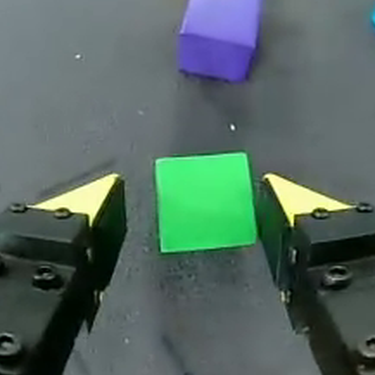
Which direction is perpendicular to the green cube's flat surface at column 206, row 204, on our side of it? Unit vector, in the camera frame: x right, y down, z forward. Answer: x=0.03, y=-0.18, z=-0.98
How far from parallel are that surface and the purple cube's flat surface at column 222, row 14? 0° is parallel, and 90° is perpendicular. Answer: 1°
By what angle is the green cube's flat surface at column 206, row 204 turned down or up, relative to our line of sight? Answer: Up by 8°
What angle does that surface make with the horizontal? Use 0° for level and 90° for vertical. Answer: 1°
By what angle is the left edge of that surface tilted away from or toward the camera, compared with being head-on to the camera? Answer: Toward by 4°
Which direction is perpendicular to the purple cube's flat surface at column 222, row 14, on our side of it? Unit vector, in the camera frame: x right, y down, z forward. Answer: x=0.04, y=-0.18, z=-0.98
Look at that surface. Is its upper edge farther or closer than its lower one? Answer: Farther
